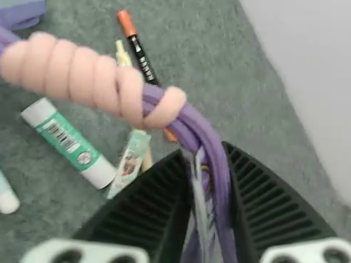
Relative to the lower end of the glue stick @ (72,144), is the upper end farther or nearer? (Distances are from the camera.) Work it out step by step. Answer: Ends: upper (31,104); lower (110,182)
Axis, lower to upper (right, down, forward): (-0.57, -0.72, -0.40)
Result: nearer
